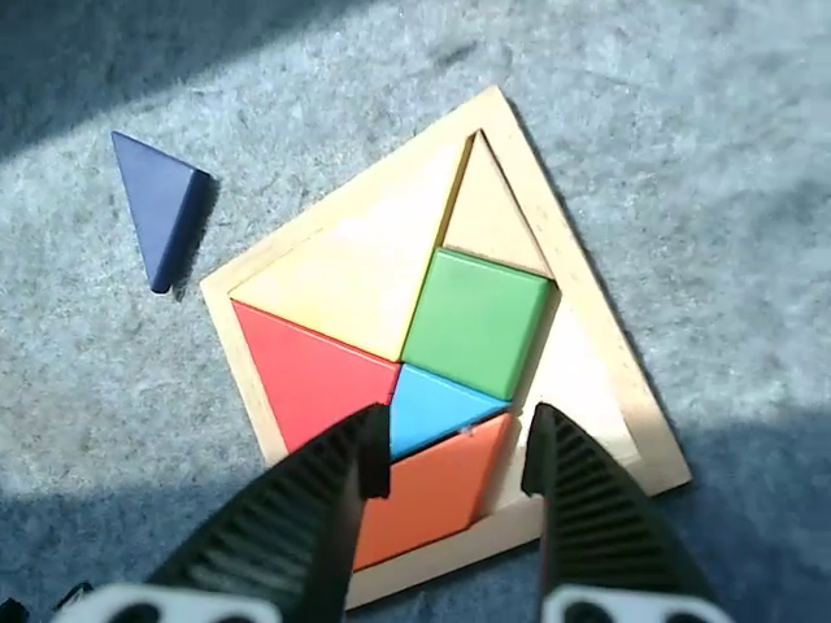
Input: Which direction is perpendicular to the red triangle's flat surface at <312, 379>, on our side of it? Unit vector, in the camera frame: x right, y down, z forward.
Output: [-0.40, 0.00, -0.92]
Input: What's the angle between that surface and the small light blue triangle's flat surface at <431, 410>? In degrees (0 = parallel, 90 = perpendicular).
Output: 1°.
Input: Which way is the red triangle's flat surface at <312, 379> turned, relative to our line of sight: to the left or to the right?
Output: To the left.
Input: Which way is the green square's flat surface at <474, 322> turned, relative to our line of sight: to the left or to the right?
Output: To the left.
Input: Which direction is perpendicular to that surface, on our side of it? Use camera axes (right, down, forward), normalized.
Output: [-0.40, -0.02, -0.92]
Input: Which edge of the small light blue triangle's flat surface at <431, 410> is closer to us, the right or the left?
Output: The right edge.
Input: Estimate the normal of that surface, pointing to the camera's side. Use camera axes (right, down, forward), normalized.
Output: [-0.38, -0.02, -0.92]
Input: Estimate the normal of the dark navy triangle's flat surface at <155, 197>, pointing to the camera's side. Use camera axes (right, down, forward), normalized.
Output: [-0.39, -0.03, -0.92]
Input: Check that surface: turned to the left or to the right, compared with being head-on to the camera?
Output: To the left.
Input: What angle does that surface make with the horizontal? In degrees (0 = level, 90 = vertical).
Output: 0°.
